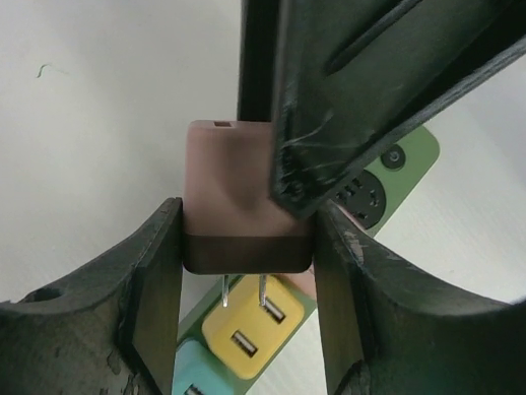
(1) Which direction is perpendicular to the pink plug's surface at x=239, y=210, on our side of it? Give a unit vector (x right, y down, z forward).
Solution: x=0.11, y=0.27, z=-0.96
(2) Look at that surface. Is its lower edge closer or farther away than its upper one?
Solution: farther away
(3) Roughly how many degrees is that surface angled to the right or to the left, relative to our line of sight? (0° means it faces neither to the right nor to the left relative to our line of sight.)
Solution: to the right by 4°
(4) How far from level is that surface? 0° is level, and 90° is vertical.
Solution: 21°
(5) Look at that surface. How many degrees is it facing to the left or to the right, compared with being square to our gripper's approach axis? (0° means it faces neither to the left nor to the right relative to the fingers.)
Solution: to the right by 7°
